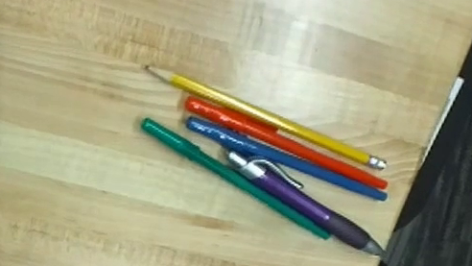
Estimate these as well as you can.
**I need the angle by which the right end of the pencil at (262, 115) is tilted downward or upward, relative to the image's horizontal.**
23 degrees down

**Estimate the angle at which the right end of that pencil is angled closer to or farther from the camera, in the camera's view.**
26 degrees farther

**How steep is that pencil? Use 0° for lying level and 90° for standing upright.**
0 degrees

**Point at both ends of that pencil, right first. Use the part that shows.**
(385, 166) and (145, 66)

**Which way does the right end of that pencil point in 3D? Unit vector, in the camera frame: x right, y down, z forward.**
[0.84, 0.36, 0.40]

